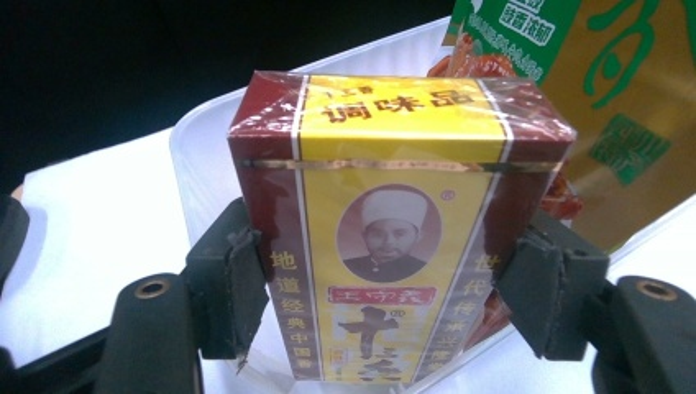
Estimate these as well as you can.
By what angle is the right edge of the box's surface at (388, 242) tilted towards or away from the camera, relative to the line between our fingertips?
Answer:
1° towards the camera
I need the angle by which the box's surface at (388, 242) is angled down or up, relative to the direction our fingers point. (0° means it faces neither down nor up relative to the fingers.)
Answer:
24° down
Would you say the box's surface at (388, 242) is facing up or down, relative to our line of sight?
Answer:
down
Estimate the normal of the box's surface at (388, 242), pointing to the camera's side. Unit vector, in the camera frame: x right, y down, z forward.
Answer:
x=-0.01, y=0.67, z=-0.74
